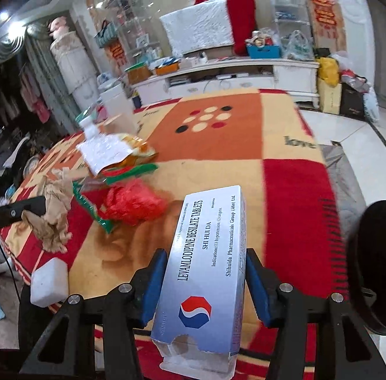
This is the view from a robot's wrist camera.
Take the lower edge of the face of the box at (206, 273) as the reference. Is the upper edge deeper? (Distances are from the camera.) Yes
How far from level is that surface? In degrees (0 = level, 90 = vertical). 7°
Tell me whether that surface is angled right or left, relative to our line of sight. Left
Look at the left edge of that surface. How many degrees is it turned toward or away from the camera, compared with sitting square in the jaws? 19° away
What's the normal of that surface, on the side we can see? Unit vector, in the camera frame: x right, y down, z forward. x=-0.35, y=-0.71, z=-0.61
